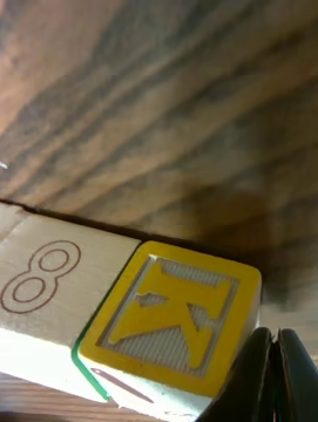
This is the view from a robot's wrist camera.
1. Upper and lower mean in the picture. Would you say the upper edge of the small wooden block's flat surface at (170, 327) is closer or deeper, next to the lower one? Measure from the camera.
Deeper.
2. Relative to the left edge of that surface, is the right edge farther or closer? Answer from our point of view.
Closer.
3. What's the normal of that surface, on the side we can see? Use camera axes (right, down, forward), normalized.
x=-0.16, y=-0.66, z=-0.74
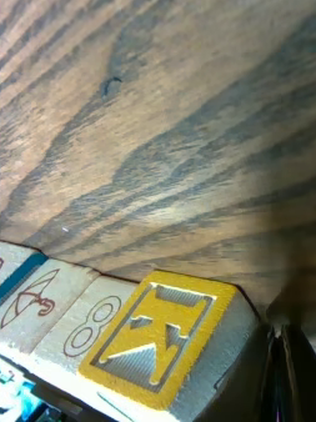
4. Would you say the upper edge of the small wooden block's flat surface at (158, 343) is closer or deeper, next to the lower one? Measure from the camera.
Deeper.
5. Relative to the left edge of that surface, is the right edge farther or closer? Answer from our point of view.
Closer.
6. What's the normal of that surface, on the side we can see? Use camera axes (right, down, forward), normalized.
x=-0.53, y=-0.70, z=-0.48
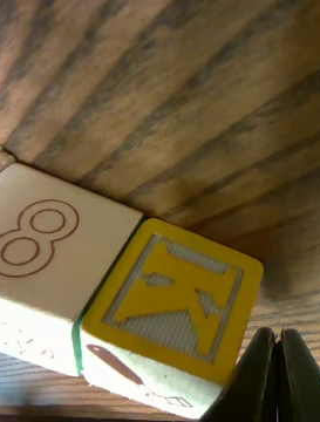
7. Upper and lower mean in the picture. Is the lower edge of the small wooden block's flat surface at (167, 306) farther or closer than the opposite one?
Closer.
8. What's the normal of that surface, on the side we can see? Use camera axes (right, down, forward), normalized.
x=0.08, y=-0.55, z=-0.83
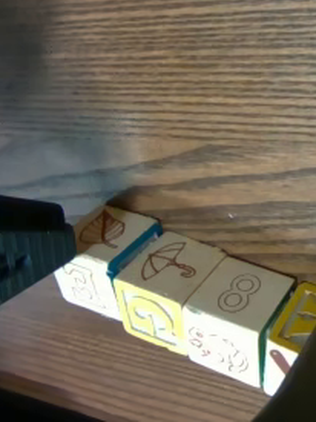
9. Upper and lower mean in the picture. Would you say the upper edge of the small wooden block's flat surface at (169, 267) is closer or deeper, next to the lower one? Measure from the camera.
Deeper.
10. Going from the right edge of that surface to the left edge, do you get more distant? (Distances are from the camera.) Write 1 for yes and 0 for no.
1
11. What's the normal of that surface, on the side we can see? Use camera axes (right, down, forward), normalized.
x=-0.13, y=-0.79, z=-0.60
